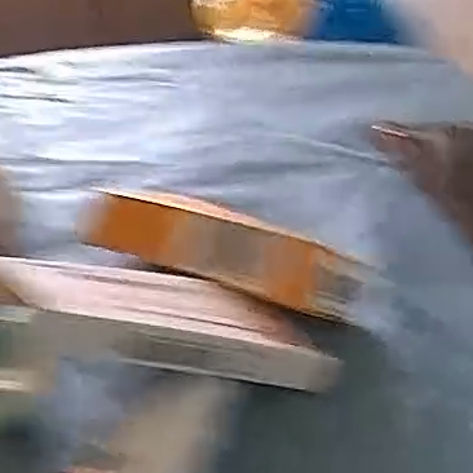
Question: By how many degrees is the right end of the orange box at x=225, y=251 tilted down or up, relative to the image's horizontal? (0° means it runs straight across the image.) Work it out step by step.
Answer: Ends: right x=360, y=302; left x=86, y=207
Result: Down by 19°

